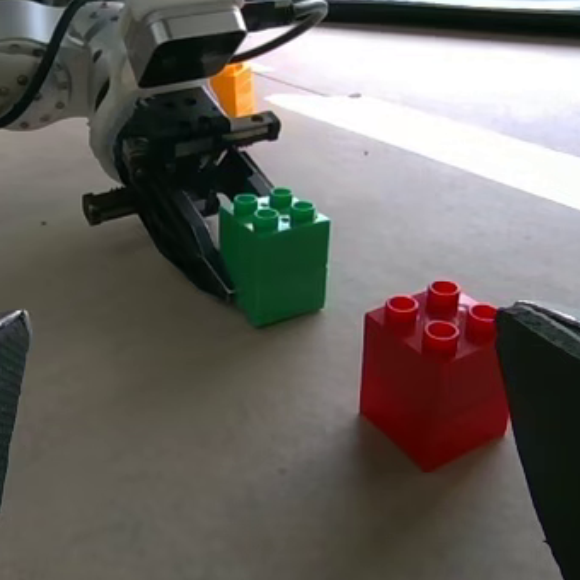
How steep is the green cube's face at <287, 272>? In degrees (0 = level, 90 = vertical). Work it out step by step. Normal (right, down, forward): x=0.44, y=0.45, z=-0.77
Up: x=-0.01, y=-0.85, z=-0.53
Result: 89 deg
